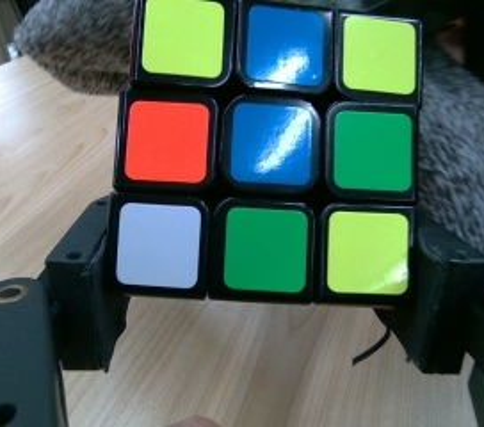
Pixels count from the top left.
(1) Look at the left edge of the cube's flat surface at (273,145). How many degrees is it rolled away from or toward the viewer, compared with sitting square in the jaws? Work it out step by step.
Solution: Normal (right, down, forward): (0.14, 0.00, -0.99)
Line between the fingertips: (1.00, 0.01, 0.09)
Result: 3 degrees toward the viewer
